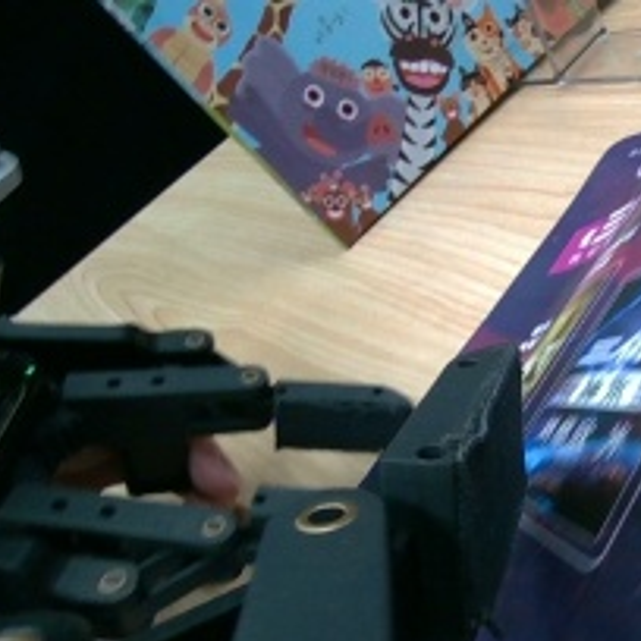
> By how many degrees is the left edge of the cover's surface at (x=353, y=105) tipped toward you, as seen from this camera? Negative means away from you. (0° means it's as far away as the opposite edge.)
22
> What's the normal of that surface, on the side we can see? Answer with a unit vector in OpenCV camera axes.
x=0.33, y=0.15, z=-0.93
